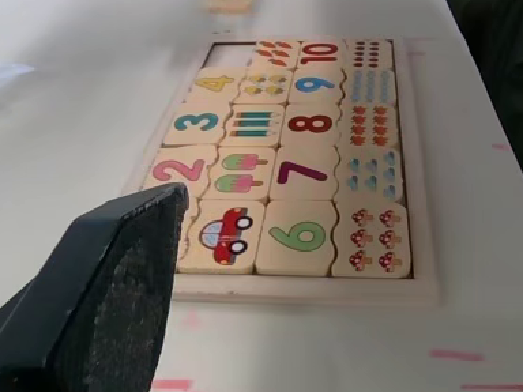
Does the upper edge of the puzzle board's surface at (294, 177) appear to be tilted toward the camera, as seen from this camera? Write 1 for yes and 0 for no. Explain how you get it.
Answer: Normal (right, down, forward): x=-0.10, y=-0.73, z=-0.67
Result: 0
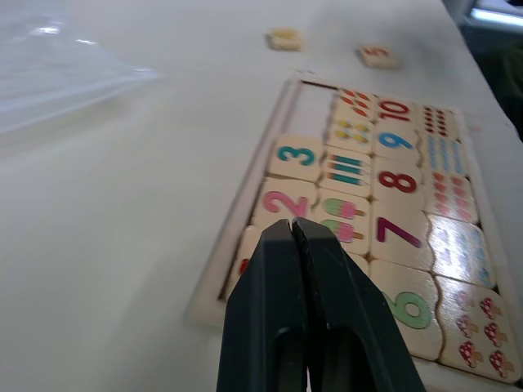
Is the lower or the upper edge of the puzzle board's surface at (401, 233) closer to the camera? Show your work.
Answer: Normal (right, down, forward): x=0.09, y=-0.66, z=-0.74
Result: Lower
